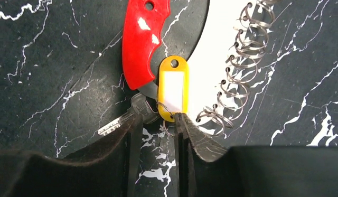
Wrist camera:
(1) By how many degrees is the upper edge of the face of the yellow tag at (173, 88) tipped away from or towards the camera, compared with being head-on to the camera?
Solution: towards the camera by 8 degrees
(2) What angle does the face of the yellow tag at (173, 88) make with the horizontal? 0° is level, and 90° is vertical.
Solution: 4 degrees
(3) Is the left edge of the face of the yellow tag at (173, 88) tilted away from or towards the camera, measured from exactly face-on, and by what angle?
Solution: towards the camera by 8 degrees
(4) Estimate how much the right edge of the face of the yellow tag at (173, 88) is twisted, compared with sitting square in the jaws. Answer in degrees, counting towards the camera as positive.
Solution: -5
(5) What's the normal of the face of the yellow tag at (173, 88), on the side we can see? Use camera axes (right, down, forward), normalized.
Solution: [0.11, 0.18, -0.98]
